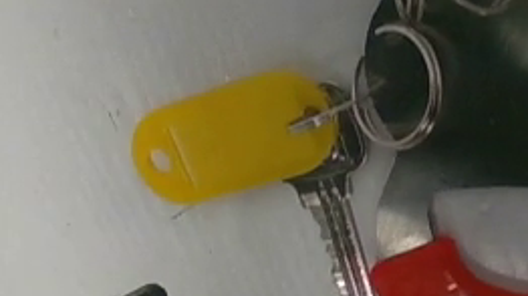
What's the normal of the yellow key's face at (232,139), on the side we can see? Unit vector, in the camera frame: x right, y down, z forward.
[-0.40, 0.28, -0.87]
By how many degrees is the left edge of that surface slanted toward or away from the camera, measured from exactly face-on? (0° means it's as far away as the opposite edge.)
away by 27°
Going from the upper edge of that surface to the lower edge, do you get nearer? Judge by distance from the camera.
no
